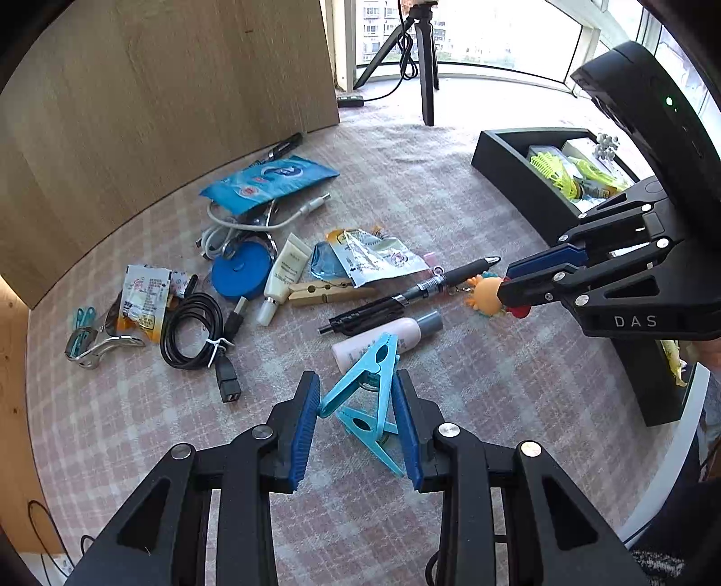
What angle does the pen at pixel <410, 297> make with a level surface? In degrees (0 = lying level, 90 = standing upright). 1°.
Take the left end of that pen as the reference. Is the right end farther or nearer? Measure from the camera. Farther.
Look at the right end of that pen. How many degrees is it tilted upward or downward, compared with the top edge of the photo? Upward by 24°.
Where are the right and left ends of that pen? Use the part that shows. <499, 256> and <321, 337>
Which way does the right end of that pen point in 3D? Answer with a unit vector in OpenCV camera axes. (0.90, -0.39, 0.17)
